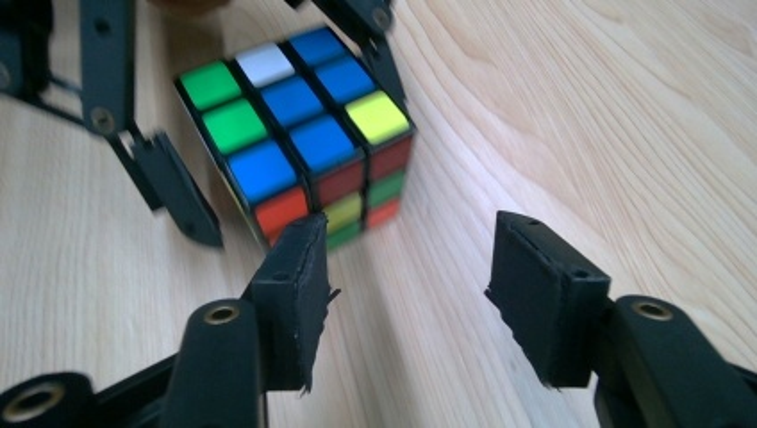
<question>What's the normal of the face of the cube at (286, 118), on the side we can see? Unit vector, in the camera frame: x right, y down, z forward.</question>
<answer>[0.07, -0.45, -0.89]</answer>
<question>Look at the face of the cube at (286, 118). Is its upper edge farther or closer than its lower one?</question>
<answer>Farther.</answer>
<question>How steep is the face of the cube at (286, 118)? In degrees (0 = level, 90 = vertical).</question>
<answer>1°.</answer>
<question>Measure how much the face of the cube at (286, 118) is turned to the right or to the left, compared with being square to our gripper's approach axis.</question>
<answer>To the right by 4°.</answer>
